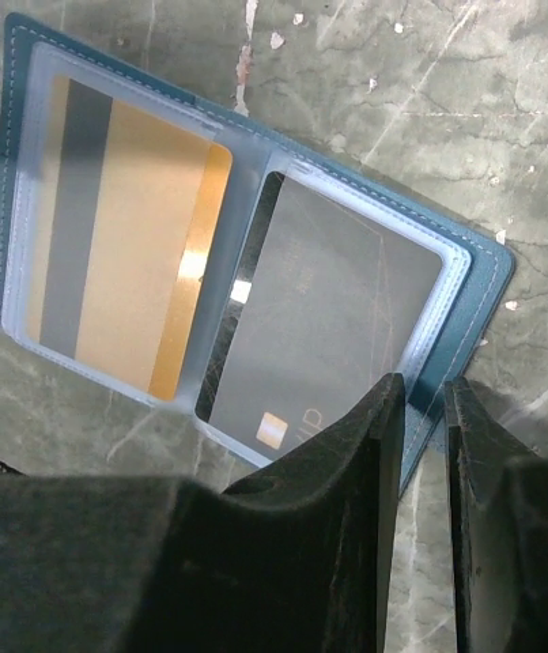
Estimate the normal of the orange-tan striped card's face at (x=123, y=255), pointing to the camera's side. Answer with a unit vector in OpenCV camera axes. x=-0.45, y=0.28, z=-0.85
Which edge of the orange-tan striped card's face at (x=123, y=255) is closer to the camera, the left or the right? right
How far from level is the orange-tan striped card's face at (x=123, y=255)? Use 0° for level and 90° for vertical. 8 deg
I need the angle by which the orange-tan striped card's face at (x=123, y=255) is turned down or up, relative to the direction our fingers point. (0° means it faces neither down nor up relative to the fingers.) up by 34 deg
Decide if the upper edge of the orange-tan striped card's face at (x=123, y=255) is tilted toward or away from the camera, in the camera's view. toward
